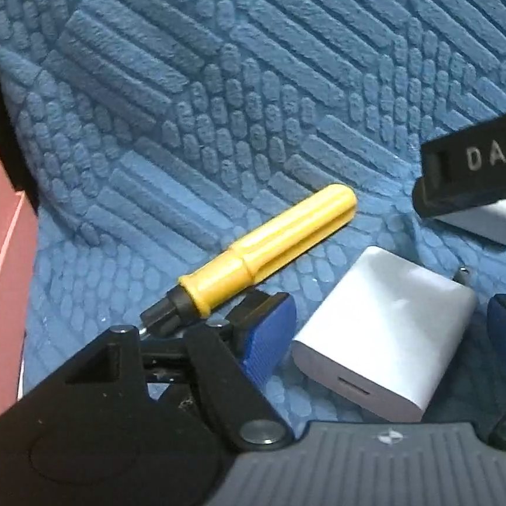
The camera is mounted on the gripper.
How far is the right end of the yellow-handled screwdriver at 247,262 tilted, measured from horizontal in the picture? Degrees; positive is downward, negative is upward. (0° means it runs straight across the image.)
-34
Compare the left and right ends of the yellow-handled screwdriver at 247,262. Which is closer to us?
Left
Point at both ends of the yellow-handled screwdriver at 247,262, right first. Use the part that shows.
354,192 and 143,332
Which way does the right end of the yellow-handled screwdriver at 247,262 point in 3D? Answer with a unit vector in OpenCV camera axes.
x=0.81, y=-0.53, z=0.27
